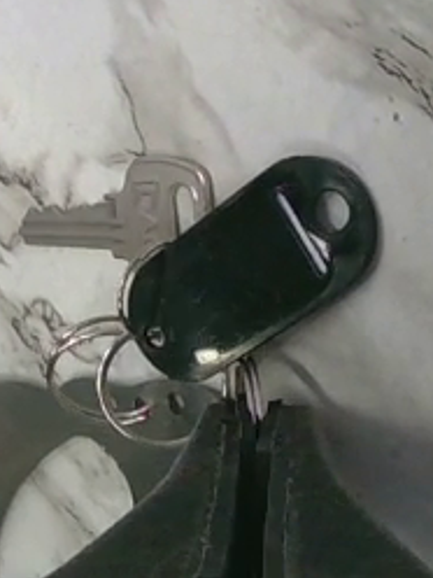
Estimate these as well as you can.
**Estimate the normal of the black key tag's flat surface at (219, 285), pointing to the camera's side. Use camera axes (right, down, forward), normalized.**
x=-0.61, y=0.19, z=-0.77

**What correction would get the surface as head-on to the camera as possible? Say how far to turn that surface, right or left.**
Turn it 38° right.

